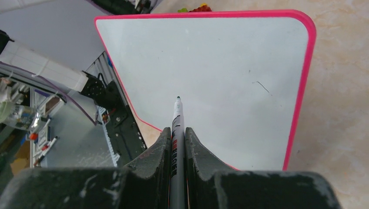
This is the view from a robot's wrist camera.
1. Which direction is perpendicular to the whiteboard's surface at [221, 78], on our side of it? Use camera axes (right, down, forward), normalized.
x=-0.63, y=0.56, z=-0.54
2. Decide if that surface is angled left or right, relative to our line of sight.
left
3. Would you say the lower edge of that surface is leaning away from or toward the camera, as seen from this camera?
away
